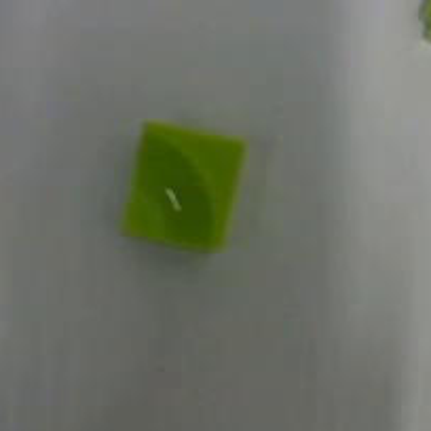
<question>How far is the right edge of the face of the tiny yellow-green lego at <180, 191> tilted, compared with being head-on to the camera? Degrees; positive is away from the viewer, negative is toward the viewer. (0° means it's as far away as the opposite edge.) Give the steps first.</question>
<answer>Normal (right, down, forward): x=-0.10, y=0.17, z=-0.98
Result: -8</answer>
